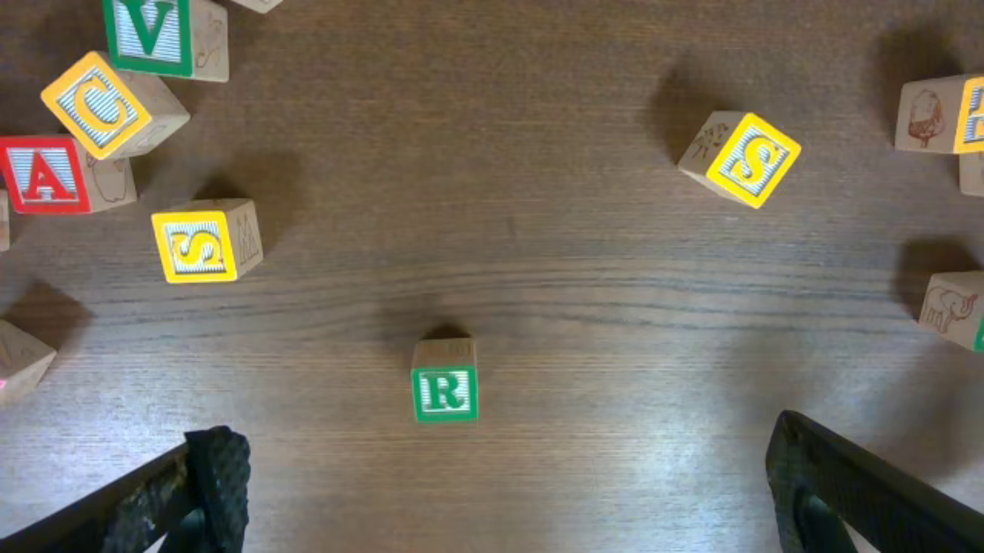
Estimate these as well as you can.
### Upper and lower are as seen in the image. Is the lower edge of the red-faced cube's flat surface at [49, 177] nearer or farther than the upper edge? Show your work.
Normal (right, down, forward): x=0.05, y=0.31, z=-0.95
Result: Farther.

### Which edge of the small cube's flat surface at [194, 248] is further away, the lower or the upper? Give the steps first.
Normal (right, down, forward): x=0.04, y=0.34, z=-0.94
Result: Lower.

